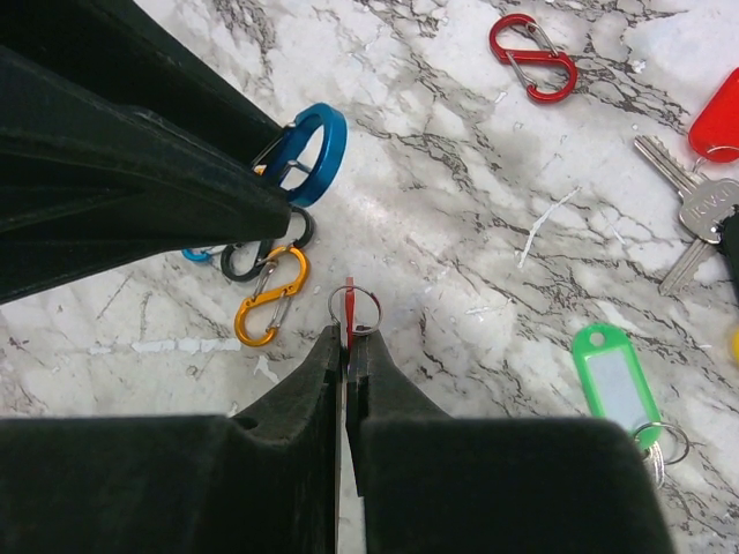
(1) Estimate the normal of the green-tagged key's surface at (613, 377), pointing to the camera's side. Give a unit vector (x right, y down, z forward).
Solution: [-0.28, -0.24, -0.93]
